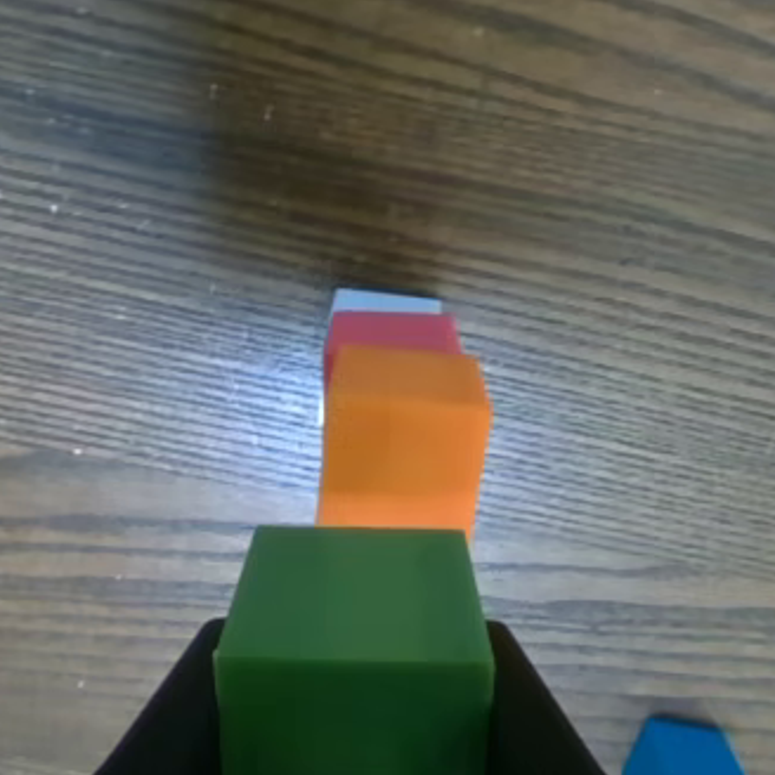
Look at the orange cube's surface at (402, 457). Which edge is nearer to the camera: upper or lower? upper
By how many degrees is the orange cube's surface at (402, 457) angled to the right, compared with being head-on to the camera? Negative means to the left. 1
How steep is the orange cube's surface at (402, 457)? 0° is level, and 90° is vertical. 3 deg
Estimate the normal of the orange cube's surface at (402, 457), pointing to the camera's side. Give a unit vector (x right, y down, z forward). [0.00, 0.30, -0.95]
